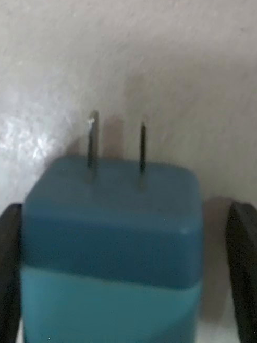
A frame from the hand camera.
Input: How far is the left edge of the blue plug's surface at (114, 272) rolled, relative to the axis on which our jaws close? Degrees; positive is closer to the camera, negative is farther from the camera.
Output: -5
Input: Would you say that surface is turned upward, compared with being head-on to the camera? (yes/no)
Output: no
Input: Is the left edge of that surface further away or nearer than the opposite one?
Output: further away
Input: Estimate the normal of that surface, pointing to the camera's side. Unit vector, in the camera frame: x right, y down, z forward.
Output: x=-0.09, y=0.37, z=-0.93
